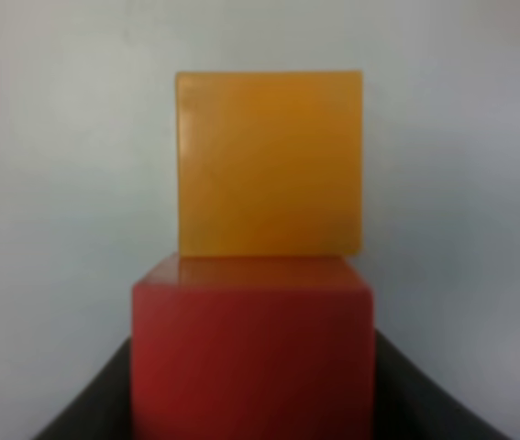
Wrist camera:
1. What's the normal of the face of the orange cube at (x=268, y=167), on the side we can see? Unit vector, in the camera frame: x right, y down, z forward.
x=0.09, y=0.10, z=-0.99
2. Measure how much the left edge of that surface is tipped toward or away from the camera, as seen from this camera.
6 deg toward
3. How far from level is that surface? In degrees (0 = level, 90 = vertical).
2 deg
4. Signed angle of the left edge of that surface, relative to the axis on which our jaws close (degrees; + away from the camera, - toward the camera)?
0
